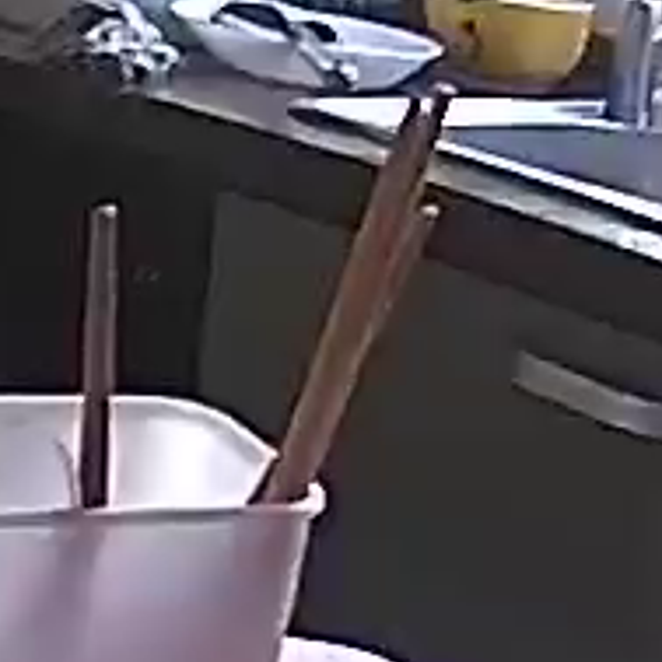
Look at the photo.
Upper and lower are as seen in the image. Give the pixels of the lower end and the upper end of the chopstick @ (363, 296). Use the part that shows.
(279, 509) and (441, 81)
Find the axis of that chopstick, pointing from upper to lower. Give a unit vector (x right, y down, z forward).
[-0.37, 0.89, 0.28]
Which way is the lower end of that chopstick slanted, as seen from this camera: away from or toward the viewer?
away
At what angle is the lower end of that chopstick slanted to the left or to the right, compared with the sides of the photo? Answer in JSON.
{"direction": "left", "degrees": 21}
